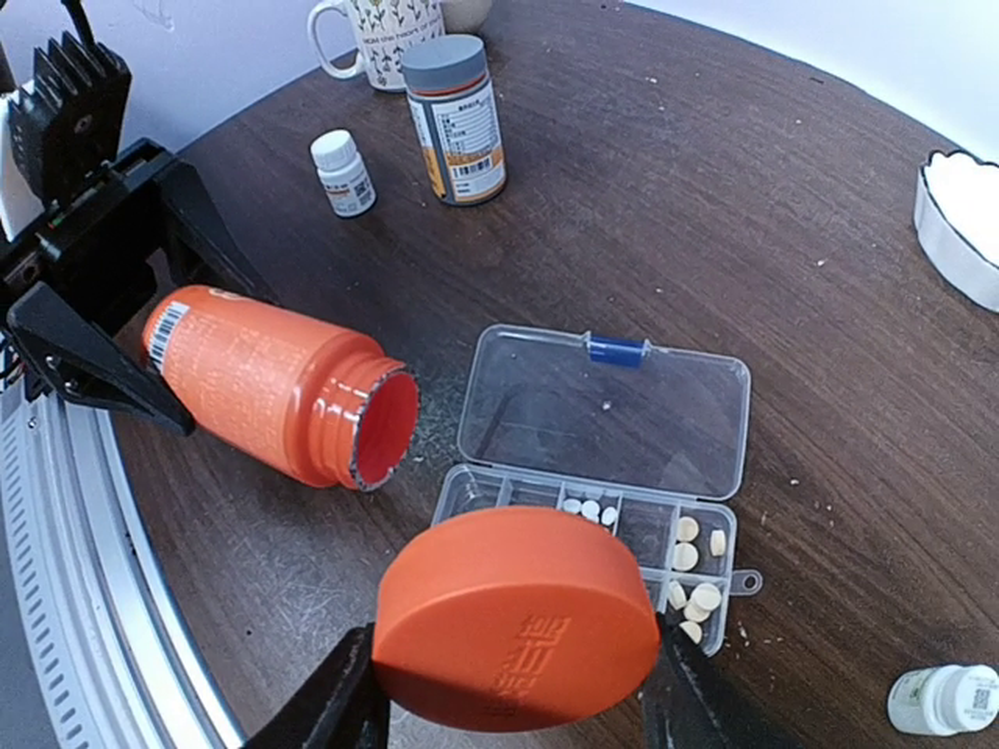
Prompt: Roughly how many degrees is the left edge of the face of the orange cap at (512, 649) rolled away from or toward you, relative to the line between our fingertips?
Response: 5 degrees toward

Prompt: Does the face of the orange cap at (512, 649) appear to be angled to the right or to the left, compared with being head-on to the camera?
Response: Right

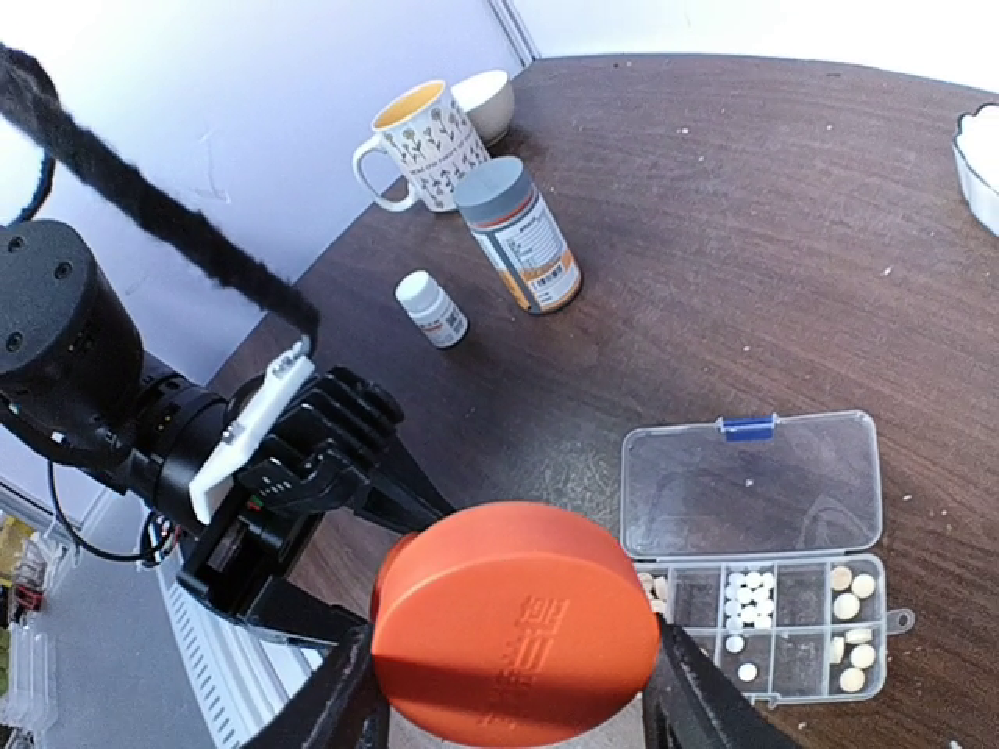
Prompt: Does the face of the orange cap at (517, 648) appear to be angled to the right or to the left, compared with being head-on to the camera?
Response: Right

